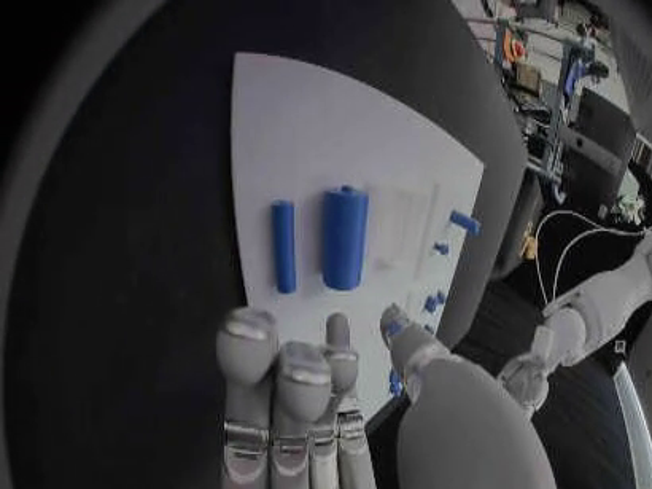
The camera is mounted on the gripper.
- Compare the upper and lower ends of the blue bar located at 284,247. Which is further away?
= lower
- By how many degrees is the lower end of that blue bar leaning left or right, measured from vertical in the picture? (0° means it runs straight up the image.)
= 3 degrees right
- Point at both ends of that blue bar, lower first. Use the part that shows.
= 287,293 and 282,200
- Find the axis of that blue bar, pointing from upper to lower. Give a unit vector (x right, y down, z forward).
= [-0.02, 0.96, 0.29]
